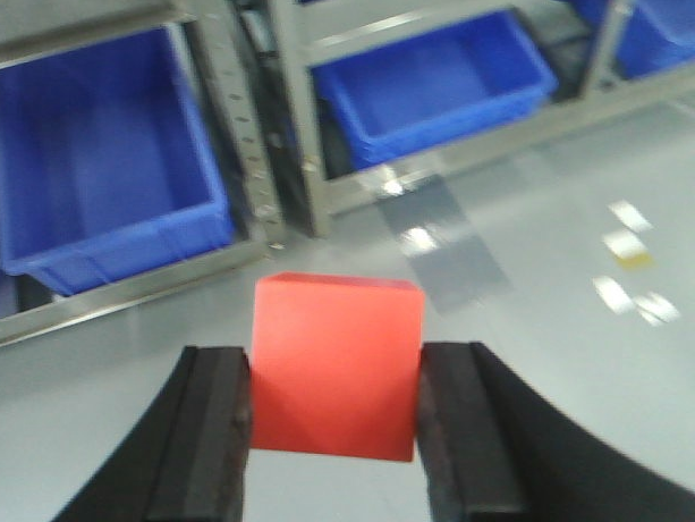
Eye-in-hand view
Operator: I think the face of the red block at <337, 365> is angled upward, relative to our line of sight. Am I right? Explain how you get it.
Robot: Normal (right, down, forward): [0.00, 0.18, -0.98]
Result: no
